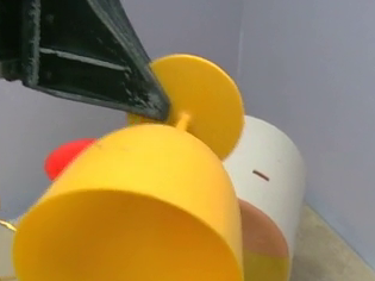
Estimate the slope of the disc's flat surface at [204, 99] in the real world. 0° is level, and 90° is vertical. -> 69°.
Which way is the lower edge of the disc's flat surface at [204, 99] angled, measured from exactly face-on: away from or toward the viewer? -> Away from the viewer.
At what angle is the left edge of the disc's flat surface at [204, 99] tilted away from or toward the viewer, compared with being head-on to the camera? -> 1° away from the viewer.
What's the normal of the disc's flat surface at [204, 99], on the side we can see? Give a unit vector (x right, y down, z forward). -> [-0.04, 0.25, -0.97]
